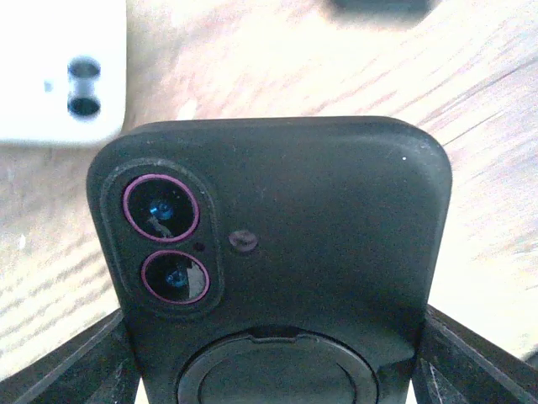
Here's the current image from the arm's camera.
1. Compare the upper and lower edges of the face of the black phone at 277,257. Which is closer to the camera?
upper
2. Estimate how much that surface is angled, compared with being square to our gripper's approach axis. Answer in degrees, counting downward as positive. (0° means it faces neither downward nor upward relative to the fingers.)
-3
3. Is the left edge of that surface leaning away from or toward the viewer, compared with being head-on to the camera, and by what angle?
2° toward
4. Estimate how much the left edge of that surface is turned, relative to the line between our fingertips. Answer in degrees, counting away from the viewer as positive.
-1
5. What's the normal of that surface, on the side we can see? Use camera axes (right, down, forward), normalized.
x=0.00, y=0.37, z=-0.93
